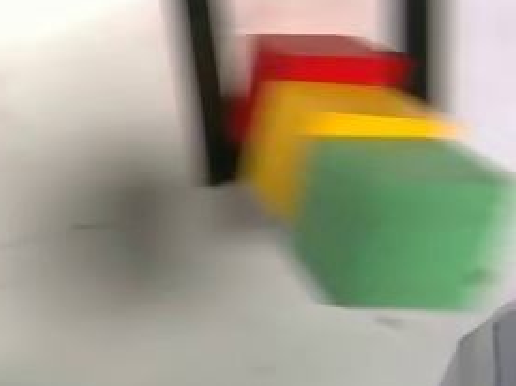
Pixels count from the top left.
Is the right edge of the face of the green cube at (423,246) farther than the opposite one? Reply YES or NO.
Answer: YES
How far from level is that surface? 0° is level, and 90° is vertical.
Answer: 6°
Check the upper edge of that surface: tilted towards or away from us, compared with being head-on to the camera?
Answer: towards us
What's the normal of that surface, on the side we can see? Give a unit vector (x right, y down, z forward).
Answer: [0.22, 0.36, -0.91]
